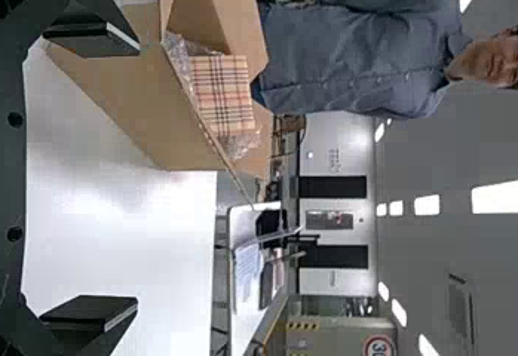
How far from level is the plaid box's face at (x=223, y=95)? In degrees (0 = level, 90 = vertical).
67 degrees.
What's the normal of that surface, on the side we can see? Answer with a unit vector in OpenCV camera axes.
[0.21, 0.07, -0.98]
